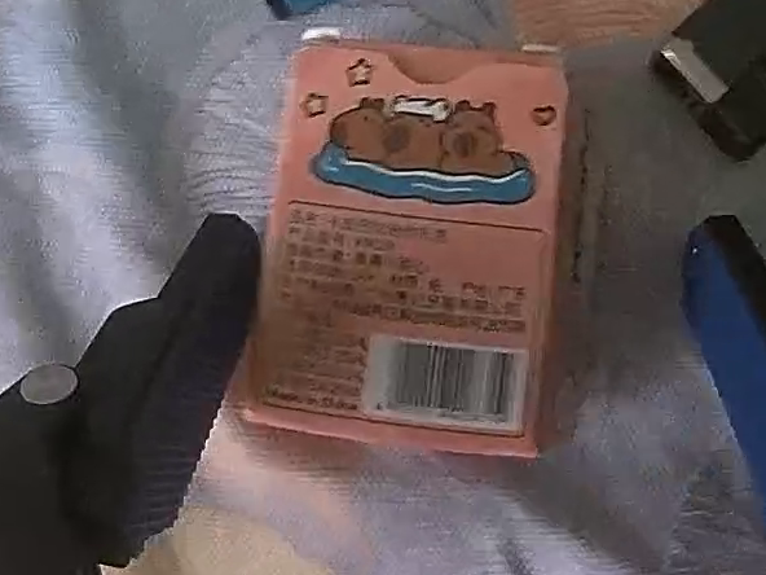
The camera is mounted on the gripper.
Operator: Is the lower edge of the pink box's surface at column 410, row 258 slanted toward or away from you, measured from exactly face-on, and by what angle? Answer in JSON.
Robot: {"direction": "none", "degrees": 0}
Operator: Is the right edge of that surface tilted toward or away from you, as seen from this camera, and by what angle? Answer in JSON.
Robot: {"direction": "toward", "degrees": 6}
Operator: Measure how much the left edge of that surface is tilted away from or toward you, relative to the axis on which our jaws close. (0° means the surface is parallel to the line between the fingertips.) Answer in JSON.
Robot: {"direction": "away", "degrees": 3}
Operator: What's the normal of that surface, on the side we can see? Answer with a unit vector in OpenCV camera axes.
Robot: x=-0.15, y=0.03, z=-0.99
